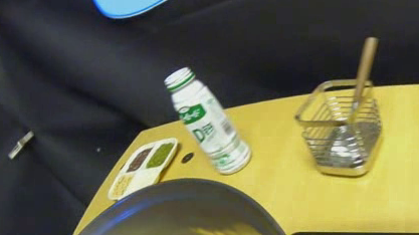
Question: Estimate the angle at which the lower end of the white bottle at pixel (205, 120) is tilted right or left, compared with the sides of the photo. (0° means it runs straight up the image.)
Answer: Right by 34 deg.

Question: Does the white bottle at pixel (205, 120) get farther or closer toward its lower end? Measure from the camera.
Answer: Farther.

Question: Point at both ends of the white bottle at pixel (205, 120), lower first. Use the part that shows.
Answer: (240, 169) and (174, 72)

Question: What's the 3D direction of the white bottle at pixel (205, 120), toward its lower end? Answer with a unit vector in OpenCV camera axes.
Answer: x=0.49, y=0.78, z=0.39

